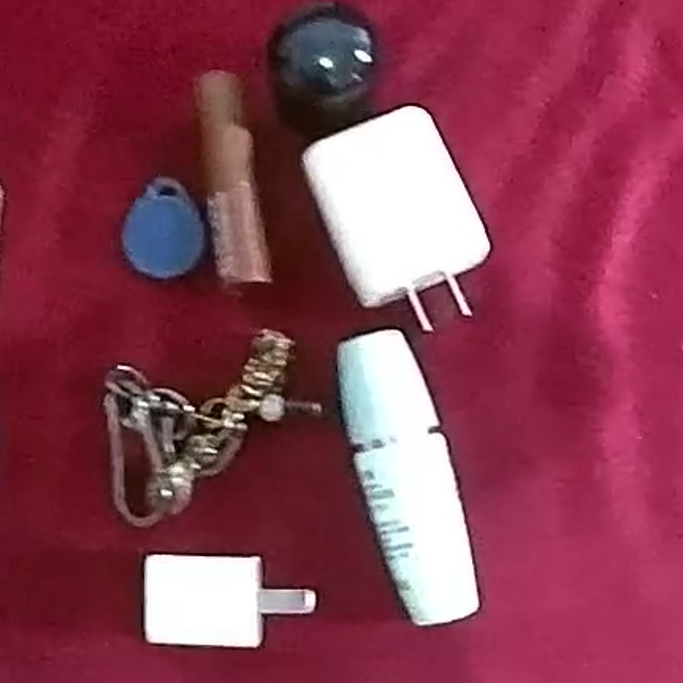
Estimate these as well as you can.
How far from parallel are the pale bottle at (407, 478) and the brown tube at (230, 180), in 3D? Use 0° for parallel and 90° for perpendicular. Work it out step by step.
Ends: lower (447, 622); upper (368, 333)
Axis, upper to lower (right, down, forward): (0.24, 0.96, -0.15)
Other ends: upper (215, 72); lower (246, 287)
Other axis, lower to upper: (-0.18, -0.96, 0.19)
Result: 4 deg

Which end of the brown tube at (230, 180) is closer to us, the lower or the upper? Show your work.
Ends: upper (215, 72); lower (246, 287)
Axis, lower to upper (right, down, forward): (-0.18, -0.96, 0.19)
Result: the lower end

